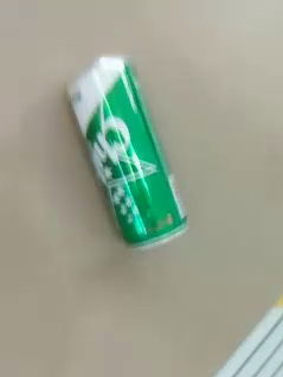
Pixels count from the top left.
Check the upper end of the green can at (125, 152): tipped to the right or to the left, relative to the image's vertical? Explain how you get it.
Ends: upper (92, 60); lower (159, 244)
Result: Left

